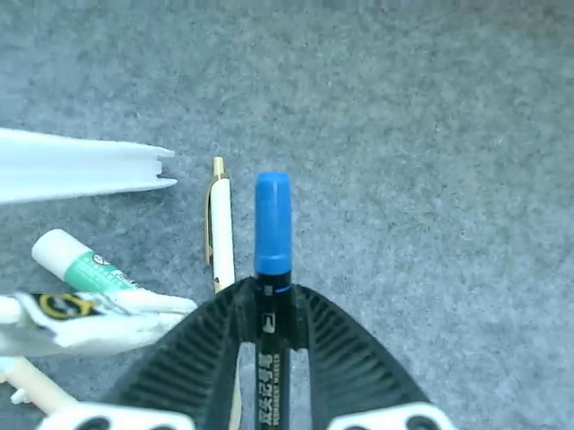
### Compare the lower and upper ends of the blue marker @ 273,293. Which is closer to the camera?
the upper end

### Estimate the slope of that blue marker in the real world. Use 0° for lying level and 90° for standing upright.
21°

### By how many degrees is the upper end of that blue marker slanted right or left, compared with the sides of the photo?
0°

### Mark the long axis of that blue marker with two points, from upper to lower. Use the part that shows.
274,173 and 273,429

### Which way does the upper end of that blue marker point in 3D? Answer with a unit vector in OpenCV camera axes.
(0.01, -0.99, -0.15)

